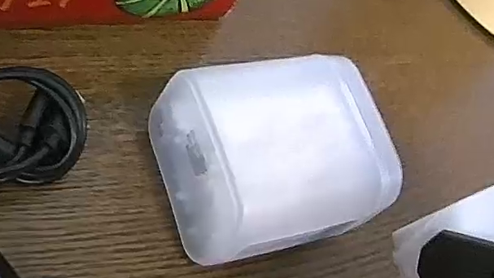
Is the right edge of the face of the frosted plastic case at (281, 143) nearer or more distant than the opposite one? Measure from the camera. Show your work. Normal (right, down, forward): x=0.49, y=-0.45, z=-0.75
Result: More distant.
